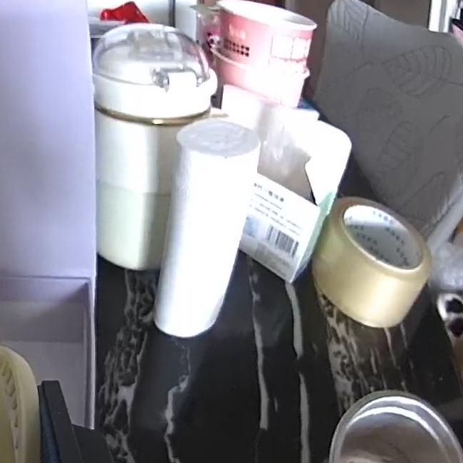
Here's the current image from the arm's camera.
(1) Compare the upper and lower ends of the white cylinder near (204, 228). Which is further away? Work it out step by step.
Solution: Ends: upper (219, 118); lower (182, 337)
Axis, lower to upper (right, down, forward): [0.19, -0.80, -0.57]
Result: The lower end
